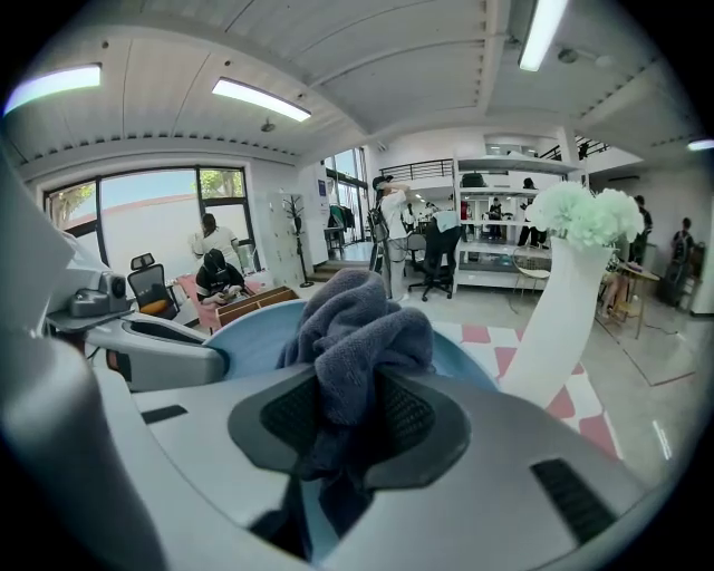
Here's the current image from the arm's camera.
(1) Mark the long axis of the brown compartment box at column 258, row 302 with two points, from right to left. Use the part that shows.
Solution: column 295, row 290 and column 217, row 316
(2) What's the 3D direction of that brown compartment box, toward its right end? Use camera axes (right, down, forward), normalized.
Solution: [0.74, -0.30, 0.61]
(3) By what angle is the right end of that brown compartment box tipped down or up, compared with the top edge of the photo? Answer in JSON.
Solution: {"direction": "up", "degrees": 19}
